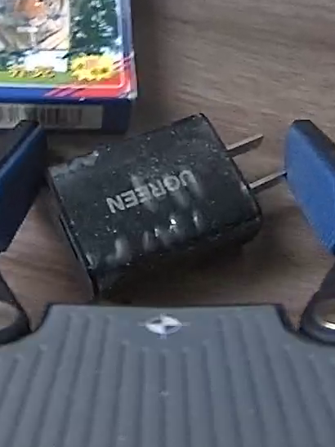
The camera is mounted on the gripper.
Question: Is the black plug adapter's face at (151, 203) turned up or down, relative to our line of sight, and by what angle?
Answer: 23 degrees up.

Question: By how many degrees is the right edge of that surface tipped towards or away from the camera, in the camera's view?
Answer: 7 degrees away from the camera.

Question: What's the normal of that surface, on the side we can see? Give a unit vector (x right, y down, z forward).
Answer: [0.13, -0.36, -0.92]

